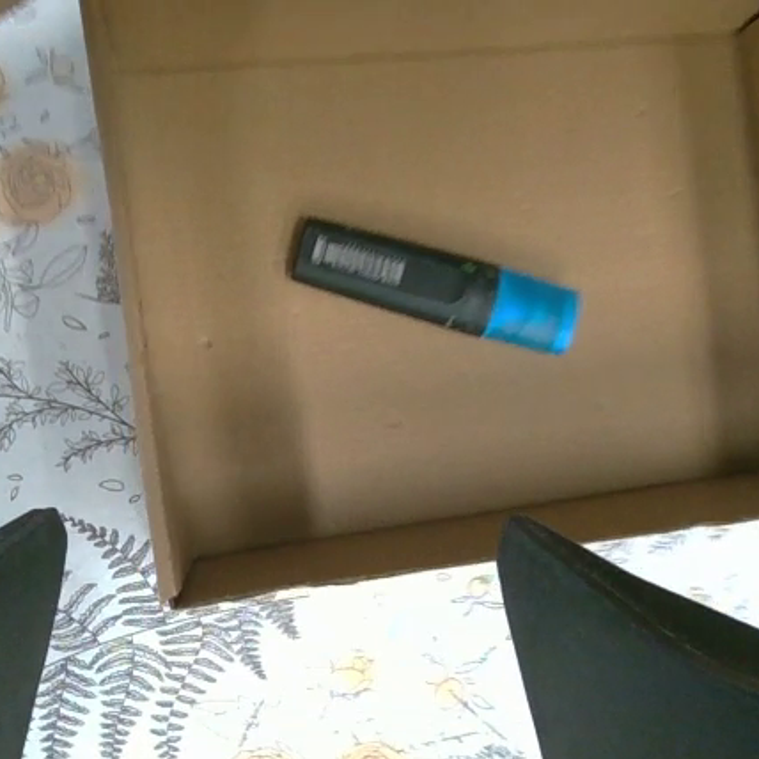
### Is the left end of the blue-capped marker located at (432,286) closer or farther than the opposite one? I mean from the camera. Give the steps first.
Ends: left (293,249); right (576,326)
Axis, right to left (right, down, forward): x=-0.95, y=-0.25, z=-0.16
Result: Closer

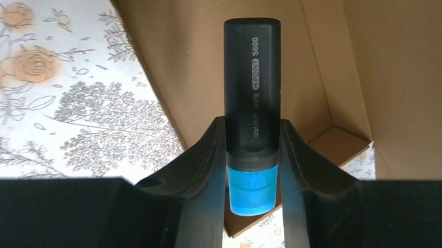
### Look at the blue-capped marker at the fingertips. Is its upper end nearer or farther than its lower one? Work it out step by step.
Ends: upper (254,18); lower (252,215)
Axis, lower to upper (right, down, forward): x=-0.02, y=-0.95, z=-0.31
Result: Nearer

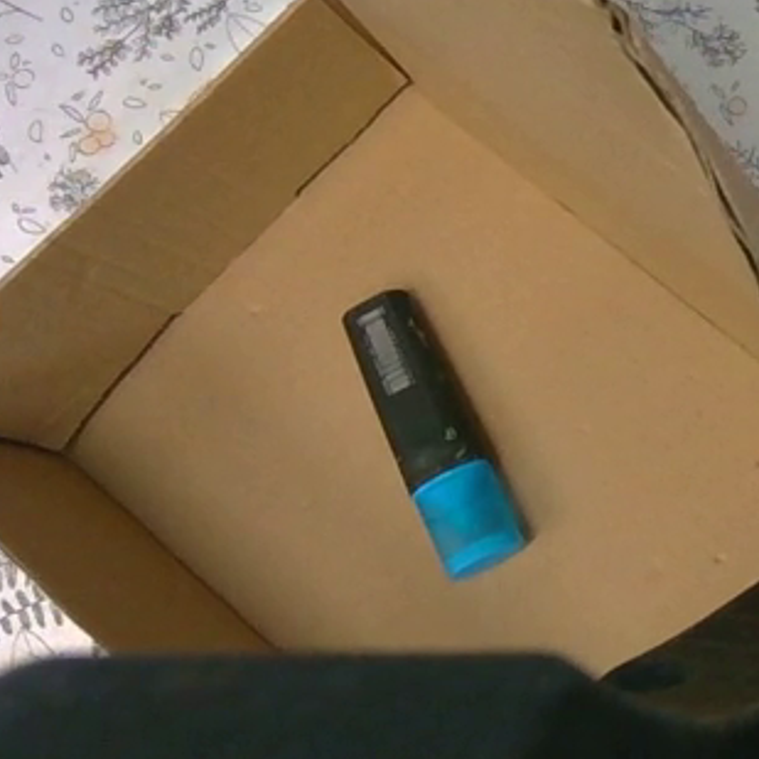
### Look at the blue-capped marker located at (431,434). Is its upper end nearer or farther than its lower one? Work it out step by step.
Ends: upper (373,296); lower (489,568)
Axis, lower to upper (right, down, forward): x=-0.31, y=-0.83, z=0.47
Result: Farther

